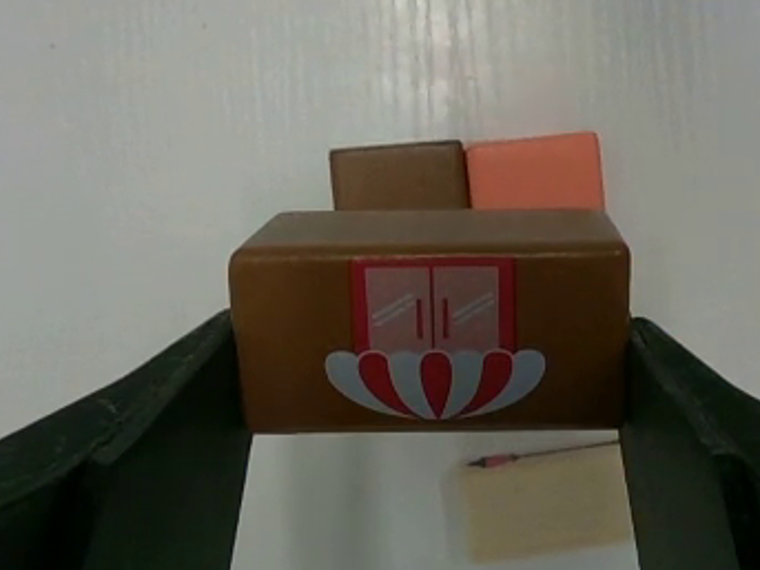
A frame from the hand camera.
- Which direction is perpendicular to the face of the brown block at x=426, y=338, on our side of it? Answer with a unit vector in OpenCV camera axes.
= x=-0.12, y=0.32, z=-0.94
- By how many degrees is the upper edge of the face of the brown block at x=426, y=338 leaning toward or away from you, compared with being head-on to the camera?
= toward me by 22 degrees
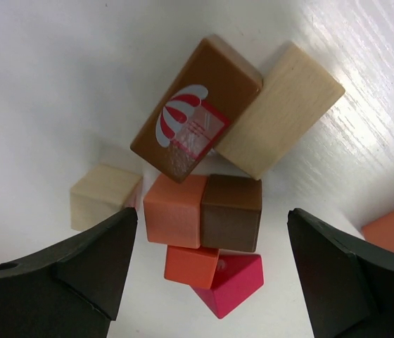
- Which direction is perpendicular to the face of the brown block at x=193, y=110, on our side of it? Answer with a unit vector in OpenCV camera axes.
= x=-0.20, y=0.46, z=-0.86
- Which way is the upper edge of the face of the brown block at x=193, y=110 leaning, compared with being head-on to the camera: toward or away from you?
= toward me
